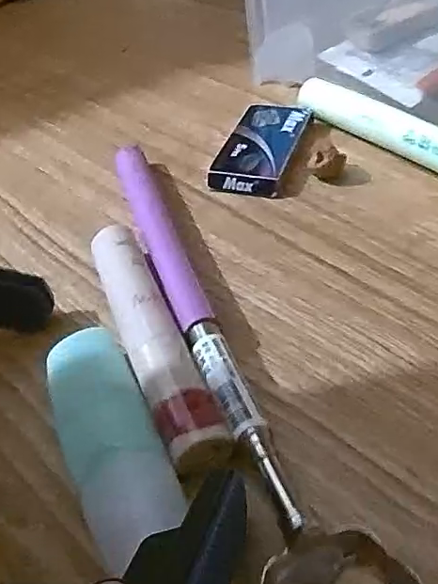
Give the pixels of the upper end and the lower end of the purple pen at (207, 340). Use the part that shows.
(124, 147) and (301, 530)
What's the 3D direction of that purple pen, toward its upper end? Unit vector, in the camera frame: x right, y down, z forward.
[-0.34, -0.67, 0.66]
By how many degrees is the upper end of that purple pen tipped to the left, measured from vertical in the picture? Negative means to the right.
25
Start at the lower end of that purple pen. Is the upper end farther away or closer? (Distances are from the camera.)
farther away
